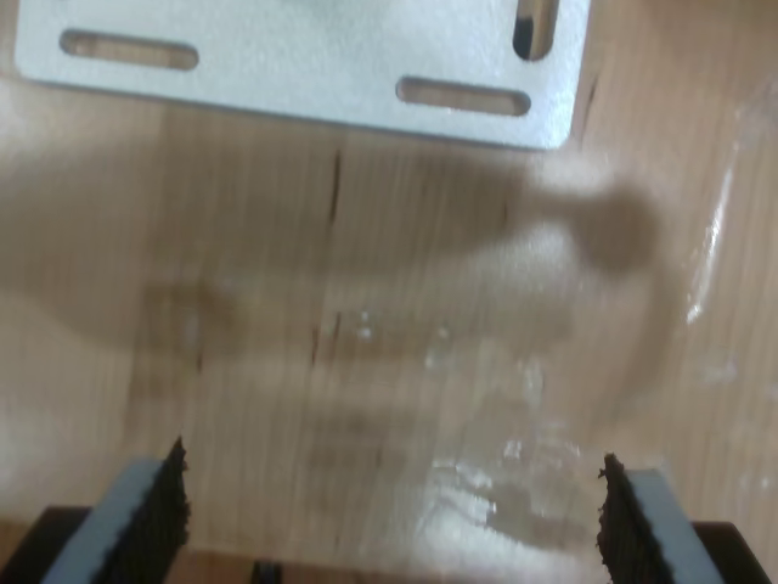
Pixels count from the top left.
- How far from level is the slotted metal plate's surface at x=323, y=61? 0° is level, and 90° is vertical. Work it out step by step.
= Normal (right, down, forward): [0.05, 0.19, -0.98]
Up: [0.05, 0.16, -0.99]
Result: 2 degrees.
